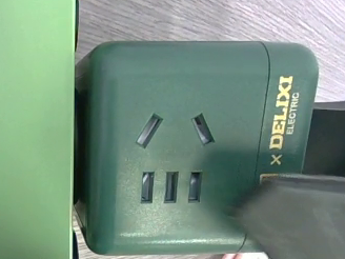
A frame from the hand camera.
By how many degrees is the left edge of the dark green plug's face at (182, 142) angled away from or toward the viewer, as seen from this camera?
15° toward.
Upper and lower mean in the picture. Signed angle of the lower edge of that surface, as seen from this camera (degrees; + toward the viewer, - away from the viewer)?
-4
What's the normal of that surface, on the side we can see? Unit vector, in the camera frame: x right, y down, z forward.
x=0.24, y=0.04, z=-0.97
